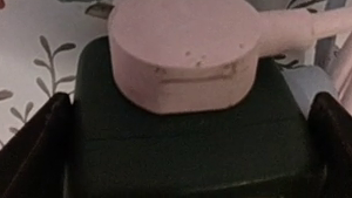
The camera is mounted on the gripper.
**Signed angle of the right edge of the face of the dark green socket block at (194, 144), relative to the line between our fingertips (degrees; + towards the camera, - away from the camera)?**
-4

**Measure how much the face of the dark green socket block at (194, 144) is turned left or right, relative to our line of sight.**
Right by 5°

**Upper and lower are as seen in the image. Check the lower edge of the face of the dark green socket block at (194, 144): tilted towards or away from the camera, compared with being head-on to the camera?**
Towards the camera

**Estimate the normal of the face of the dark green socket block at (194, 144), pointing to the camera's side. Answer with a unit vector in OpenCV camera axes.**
x=0.04, y=-0.56, z=-0.83

